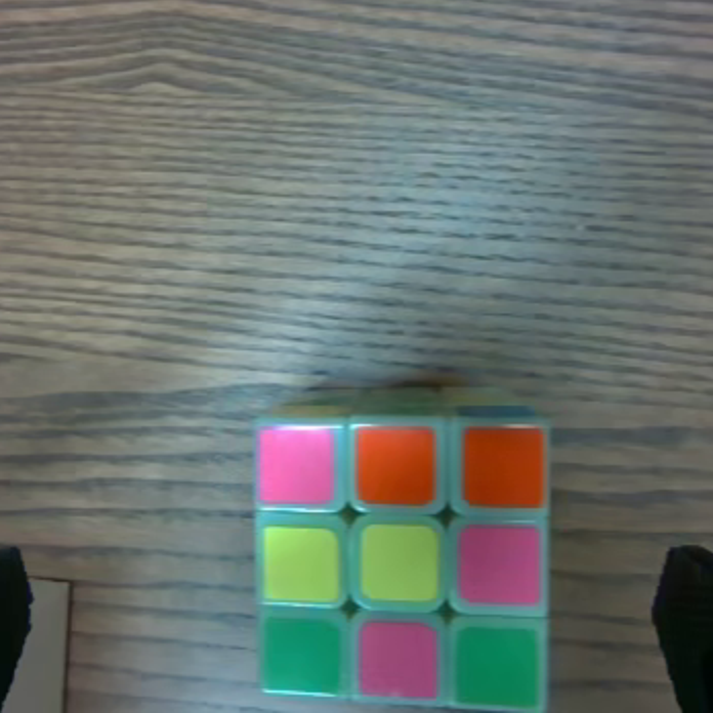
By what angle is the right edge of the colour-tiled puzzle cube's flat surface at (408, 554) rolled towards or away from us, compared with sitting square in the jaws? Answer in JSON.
{"direction": "towards", "degrees": 8}
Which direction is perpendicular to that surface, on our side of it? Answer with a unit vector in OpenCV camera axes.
(-0.11, 0.06, -0.99)
